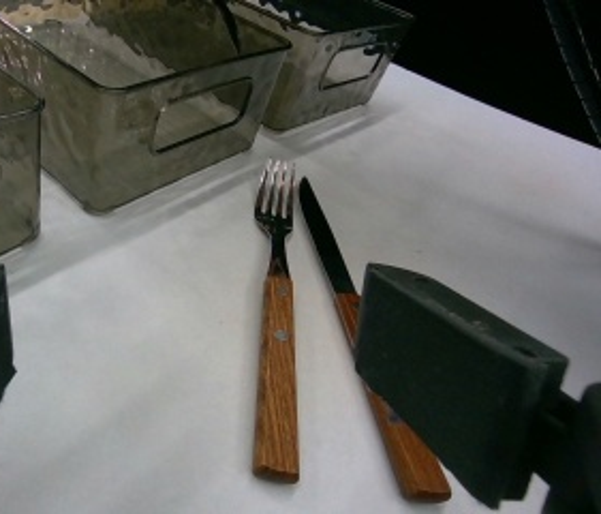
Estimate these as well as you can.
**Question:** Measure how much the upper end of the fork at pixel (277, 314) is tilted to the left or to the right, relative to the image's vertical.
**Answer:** 0 degrees

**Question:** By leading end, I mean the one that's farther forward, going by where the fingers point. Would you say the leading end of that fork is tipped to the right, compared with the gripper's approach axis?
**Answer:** yes

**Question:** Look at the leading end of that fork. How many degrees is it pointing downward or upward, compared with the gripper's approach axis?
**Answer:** up by 23 degrees

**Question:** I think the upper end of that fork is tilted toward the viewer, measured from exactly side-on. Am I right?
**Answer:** no

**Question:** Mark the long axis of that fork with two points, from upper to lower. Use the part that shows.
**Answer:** (276, 161) and (278, 480)

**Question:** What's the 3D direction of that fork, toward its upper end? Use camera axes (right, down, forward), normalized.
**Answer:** x=-0.04, y=-0.64, z=0.77

